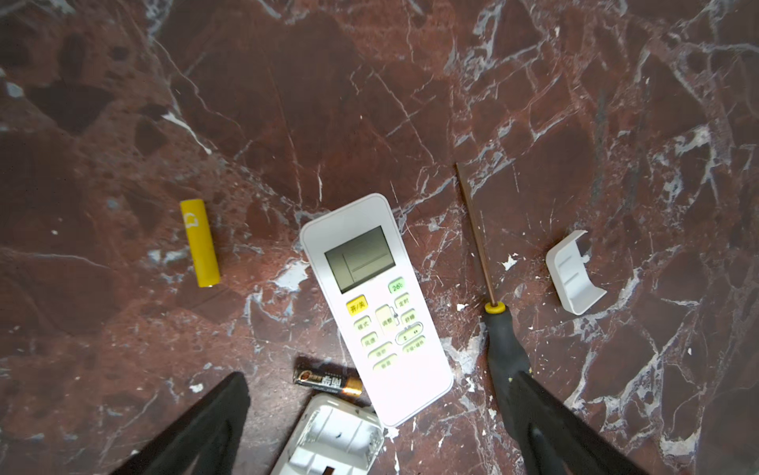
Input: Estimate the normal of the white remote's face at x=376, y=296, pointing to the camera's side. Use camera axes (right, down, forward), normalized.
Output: (0.27, 0.07, -0.96)
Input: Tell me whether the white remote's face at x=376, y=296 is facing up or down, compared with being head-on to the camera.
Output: down
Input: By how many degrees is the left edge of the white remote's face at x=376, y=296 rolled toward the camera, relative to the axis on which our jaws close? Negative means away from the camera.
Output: 15
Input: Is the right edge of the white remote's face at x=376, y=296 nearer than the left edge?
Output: no
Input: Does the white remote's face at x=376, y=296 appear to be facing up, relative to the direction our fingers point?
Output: yes
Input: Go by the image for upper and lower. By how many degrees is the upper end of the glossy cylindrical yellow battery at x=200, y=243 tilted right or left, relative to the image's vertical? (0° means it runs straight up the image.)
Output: 12° left
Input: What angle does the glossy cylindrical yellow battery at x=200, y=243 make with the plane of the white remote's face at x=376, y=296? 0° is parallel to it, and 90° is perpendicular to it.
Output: 1°
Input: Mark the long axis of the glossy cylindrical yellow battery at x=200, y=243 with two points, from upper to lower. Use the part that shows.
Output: x=191, y=199 and x=210, y=286
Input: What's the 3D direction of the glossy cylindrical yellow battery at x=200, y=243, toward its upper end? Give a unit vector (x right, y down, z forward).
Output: (-0.14, -0.98, -0.14)
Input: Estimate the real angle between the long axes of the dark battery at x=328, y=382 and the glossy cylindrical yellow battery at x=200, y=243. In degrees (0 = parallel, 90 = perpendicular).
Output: 61°
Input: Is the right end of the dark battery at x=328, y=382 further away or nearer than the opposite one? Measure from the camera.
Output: further away
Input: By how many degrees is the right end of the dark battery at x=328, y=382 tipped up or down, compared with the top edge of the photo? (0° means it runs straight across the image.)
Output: 12° down
